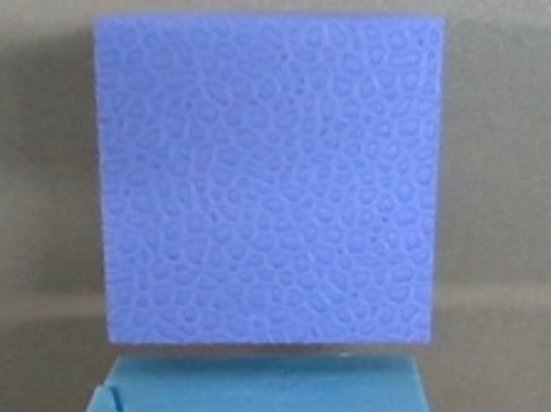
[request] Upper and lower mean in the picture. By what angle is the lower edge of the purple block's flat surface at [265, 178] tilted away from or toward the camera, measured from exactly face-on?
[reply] 12 degrees away from the camera
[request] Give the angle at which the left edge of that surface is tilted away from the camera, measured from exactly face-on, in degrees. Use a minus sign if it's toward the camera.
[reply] 3
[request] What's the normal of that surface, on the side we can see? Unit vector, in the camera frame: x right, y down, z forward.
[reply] x=-0.04, y=0.23, z=-0.97
